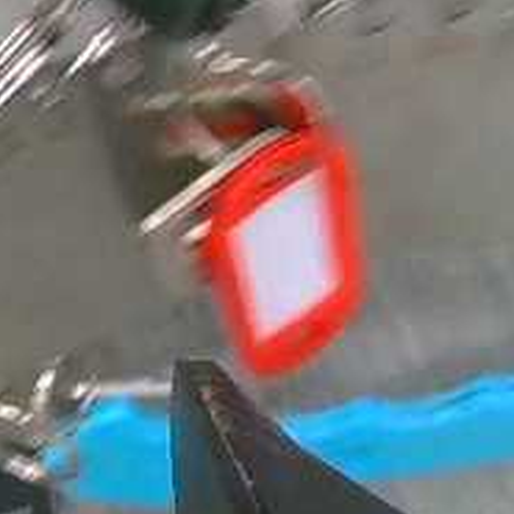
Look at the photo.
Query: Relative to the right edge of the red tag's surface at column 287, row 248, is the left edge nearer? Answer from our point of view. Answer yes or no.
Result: yes
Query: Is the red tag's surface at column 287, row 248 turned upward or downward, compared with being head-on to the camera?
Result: down
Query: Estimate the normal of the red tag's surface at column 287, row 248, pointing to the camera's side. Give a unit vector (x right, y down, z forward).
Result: (0.49, 0.51, -0.71)
